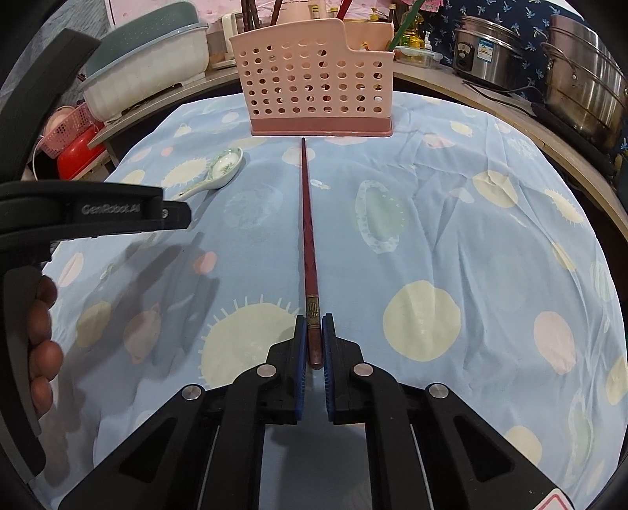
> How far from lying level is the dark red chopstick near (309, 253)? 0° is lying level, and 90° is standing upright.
1°.
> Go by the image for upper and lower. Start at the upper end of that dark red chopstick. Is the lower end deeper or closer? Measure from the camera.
Closer.
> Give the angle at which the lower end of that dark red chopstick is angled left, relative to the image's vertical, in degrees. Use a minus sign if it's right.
-3
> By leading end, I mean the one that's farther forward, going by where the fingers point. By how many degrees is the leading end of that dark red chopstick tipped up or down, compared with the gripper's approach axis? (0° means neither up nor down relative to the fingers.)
38° up.
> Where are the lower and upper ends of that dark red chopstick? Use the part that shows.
(316, 369) and (303, 137)
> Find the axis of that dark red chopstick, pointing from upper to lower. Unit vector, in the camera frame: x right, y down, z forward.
x=0.06, y=0.77, z=-0.63
